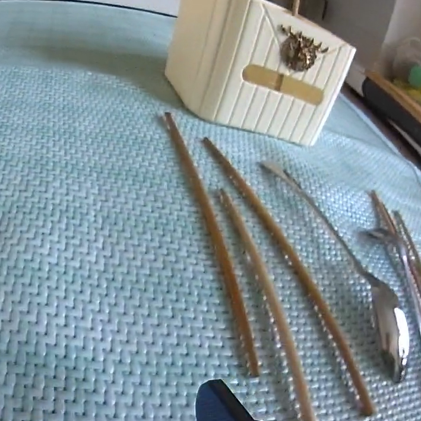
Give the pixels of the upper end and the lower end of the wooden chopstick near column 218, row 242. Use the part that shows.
column 165, row 112 and column 254, row 376
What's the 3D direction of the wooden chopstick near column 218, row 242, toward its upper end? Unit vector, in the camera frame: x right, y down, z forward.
x=-0.26, y=-0.67, z=0.69
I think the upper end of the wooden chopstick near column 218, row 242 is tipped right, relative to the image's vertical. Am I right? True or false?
False.
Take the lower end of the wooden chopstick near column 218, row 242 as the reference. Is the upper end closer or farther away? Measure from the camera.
Farther away.
